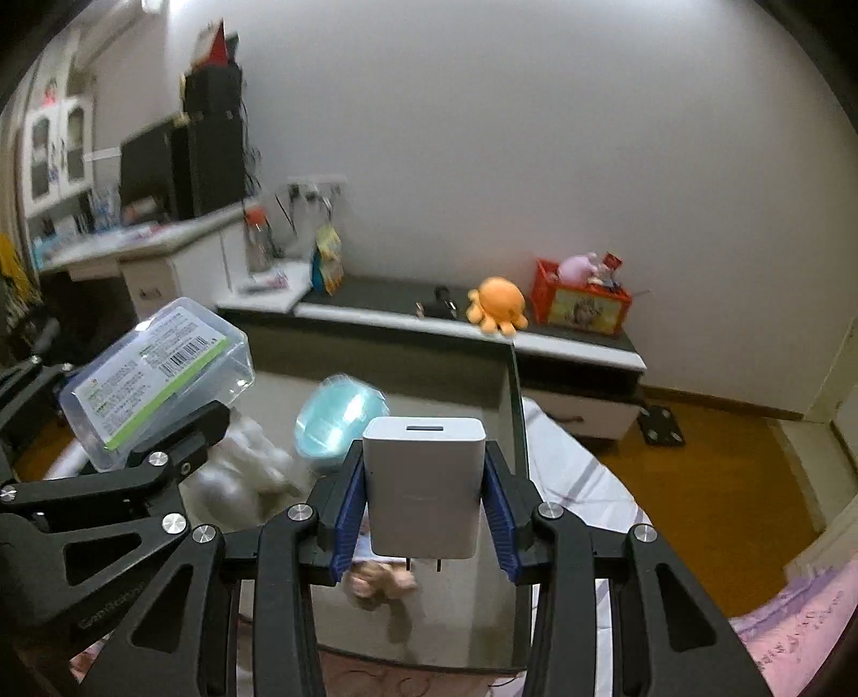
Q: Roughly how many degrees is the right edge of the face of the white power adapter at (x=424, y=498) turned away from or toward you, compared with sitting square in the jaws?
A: 4° toward
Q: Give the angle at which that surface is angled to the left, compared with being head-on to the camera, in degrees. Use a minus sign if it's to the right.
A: 4
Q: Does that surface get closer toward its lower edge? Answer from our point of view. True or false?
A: false
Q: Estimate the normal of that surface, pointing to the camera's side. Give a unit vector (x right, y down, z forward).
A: (-0.05, 0.10, -0.99)
